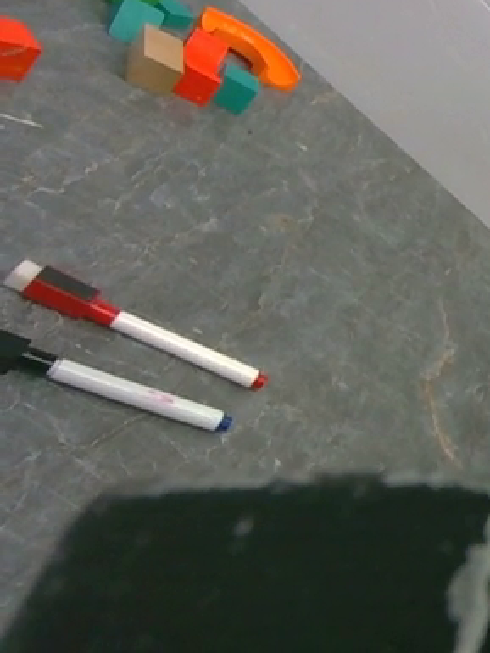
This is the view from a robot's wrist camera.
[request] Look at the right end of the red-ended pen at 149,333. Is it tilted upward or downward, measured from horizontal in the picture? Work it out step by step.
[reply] Ends: right 263,385; left 12,272
Result: downward
